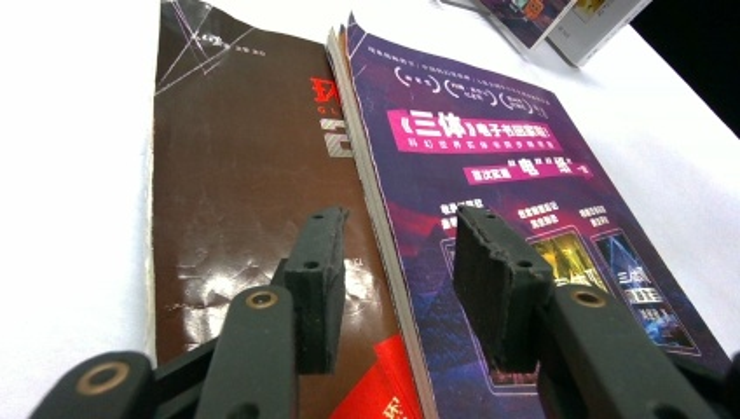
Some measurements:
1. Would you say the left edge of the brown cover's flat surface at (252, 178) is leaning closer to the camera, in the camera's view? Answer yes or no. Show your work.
Normal (right, down, forward): x=0.42, y=-0.52, z=-0.74
Result: yes
